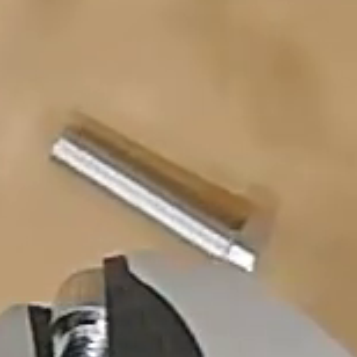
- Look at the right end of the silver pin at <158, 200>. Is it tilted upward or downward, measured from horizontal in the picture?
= downward
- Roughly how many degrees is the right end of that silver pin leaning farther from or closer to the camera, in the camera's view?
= 0°
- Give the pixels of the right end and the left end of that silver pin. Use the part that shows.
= <257, 265> and <57, 134>
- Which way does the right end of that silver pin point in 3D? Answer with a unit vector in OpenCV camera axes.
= x=0.84, y=0.55, z=0.00
